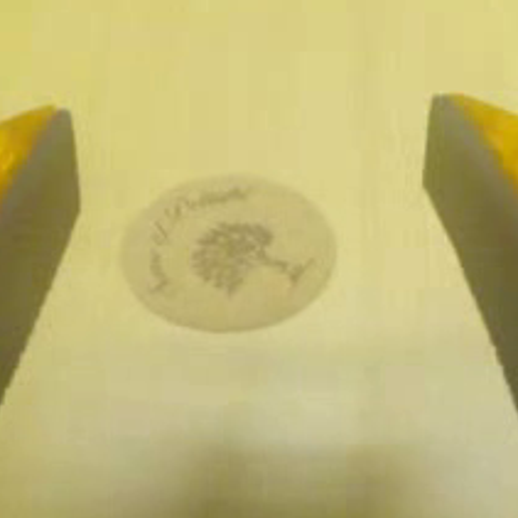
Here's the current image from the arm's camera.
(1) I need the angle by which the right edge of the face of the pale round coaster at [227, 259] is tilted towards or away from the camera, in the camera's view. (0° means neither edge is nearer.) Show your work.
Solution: Normal (right, down, forward): (-0.07, -0.35, -0.93)
Result: 6° towards
